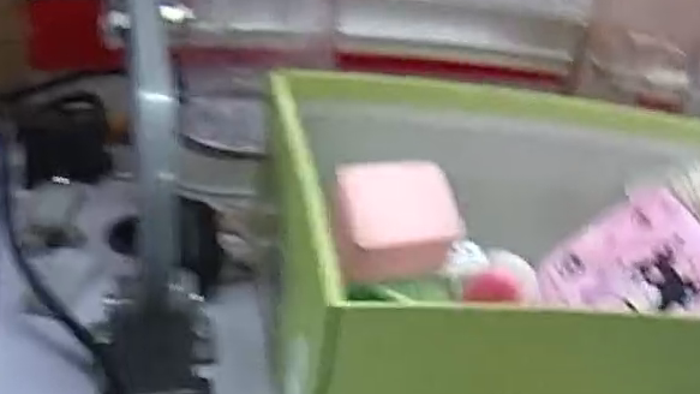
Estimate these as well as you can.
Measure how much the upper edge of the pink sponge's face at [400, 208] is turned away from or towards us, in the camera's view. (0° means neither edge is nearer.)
53 deg away from us

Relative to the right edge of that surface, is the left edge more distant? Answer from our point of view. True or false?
false

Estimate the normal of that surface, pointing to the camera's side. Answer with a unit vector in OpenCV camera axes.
[0.29, -0.76, -0.58]

